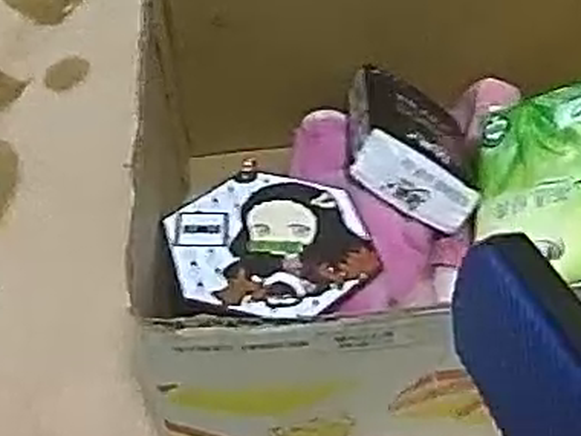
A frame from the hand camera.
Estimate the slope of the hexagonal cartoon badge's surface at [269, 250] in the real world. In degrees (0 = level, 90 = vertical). 11 degrees
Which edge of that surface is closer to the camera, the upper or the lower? the lower edge
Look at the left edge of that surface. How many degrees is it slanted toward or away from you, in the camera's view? 5 degrees toward me
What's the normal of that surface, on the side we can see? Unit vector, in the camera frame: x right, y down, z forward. (0.07, -0.73, -0.68)
